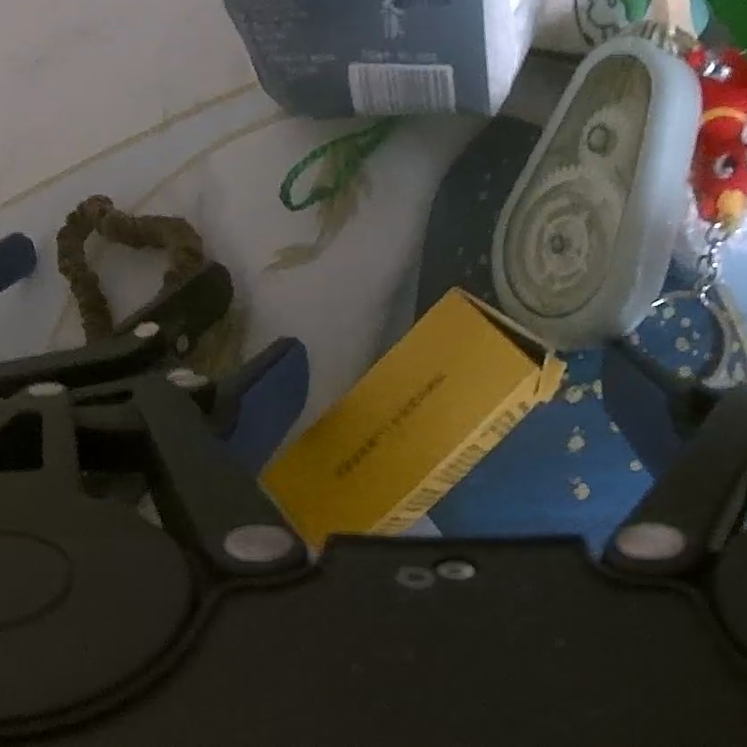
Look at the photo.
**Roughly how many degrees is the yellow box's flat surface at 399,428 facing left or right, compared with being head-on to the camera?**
14° left

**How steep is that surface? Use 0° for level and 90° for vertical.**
3°

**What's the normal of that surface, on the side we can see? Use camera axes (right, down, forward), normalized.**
(-0.28, -0.15, -0.95)

